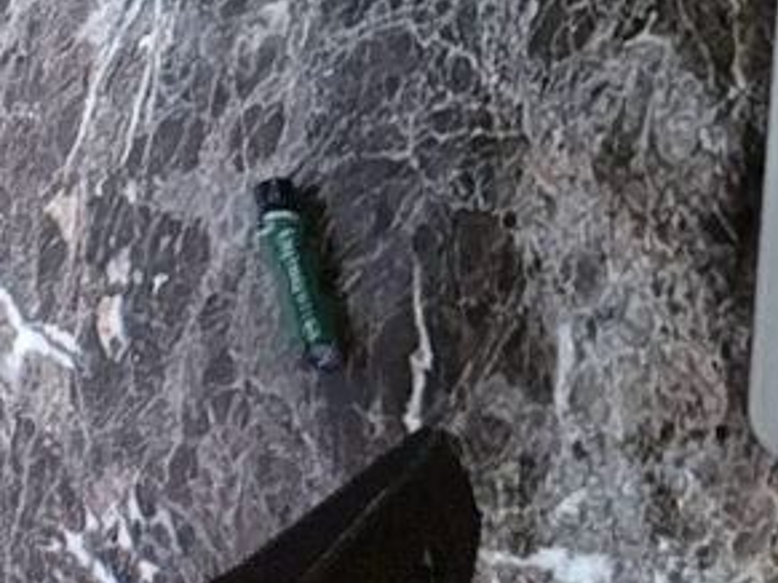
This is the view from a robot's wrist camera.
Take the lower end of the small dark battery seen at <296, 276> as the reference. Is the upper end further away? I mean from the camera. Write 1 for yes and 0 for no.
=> 1
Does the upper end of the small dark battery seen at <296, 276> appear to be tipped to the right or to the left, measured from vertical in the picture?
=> Left
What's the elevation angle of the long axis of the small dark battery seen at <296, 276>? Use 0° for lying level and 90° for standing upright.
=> 0°
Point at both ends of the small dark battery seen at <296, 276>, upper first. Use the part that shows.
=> <269, 181> and <328, 370>
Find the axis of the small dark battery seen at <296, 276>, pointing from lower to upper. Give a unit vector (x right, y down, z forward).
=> (-0.32, -0.92, 0.22)
